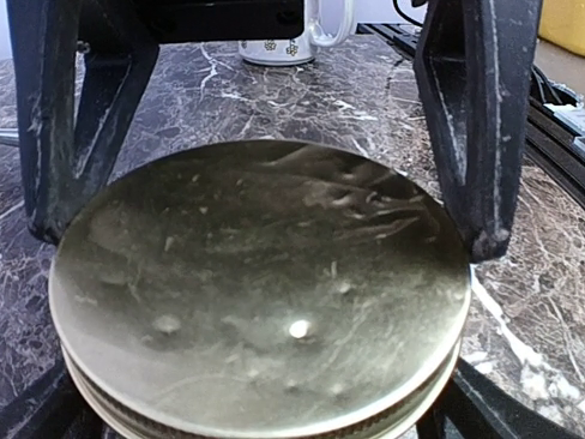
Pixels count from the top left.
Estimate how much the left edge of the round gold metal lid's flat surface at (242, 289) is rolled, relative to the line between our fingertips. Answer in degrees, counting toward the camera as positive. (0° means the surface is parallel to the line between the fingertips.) -1
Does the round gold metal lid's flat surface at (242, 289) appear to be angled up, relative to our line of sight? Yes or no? Yes
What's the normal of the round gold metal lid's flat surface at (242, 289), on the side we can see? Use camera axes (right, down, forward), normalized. x=0.03, y=-0.71, z=-0.71
